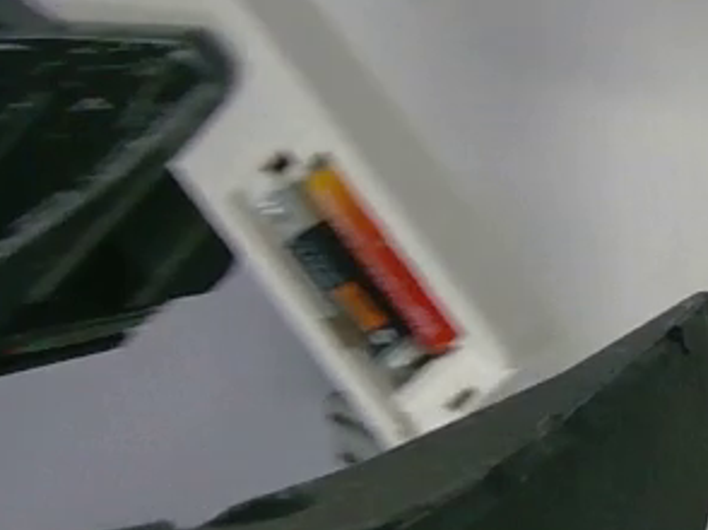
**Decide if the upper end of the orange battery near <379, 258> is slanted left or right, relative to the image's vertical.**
Left.

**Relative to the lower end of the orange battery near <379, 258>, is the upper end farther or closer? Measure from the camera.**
Farther.

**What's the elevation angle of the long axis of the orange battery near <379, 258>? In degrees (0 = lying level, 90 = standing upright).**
6°.

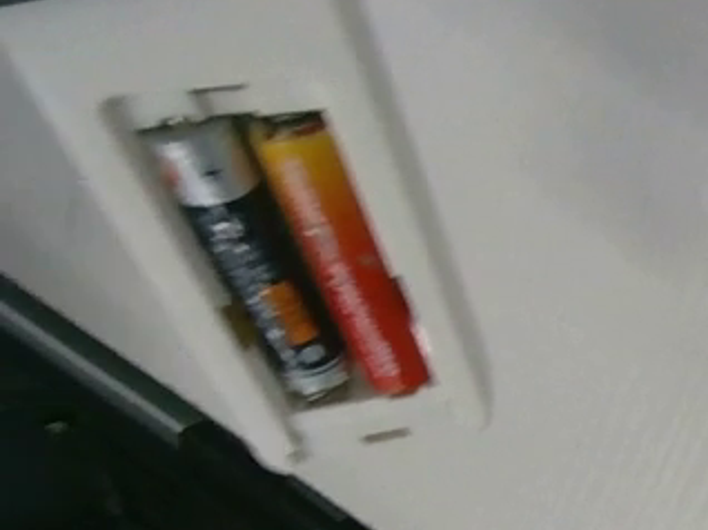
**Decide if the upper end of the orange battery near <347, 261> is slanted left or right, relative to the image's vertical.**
Left.

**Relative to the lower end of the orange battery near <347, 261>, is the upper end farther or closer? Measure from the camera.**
Closer.

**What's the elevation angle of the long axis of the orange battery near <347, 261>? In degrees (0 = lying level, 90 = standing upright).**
15°.

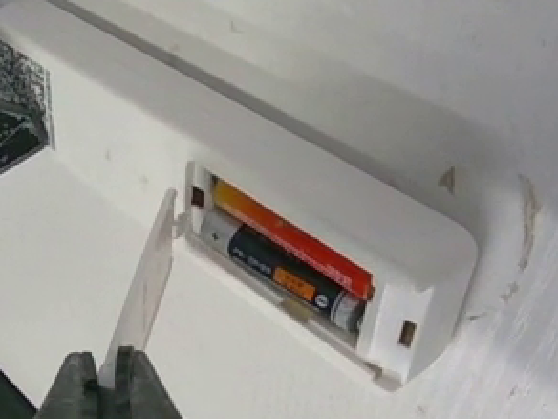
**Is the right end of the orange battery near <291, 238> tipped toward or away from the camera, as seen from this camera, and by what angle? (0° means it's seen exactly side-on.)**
Toward by 31°.

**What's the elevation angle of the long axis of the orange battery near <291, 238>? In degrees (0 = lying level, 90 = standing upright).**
2°.

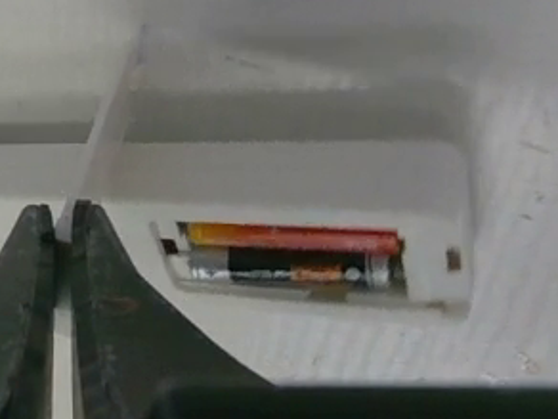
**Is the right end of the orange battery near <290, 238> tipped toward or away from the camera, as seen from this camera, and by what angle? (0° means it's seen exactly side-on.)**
Toward by 11°.

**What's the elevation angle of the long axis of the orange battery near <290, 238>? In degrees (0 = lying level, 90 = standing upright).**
4°.

